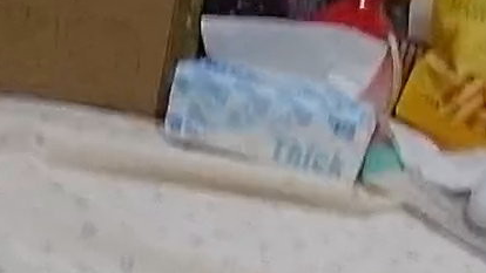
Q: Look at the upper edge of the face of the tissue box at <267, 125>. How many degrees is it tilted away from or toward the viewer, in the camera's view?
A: 0°.
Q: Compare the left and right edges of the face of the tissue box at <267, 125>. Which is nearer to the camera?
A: Right.
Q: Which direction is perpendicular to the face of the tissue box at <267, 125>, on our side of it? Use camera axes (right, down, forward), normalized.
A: x=-0.19, y=0.01, z=-0.98
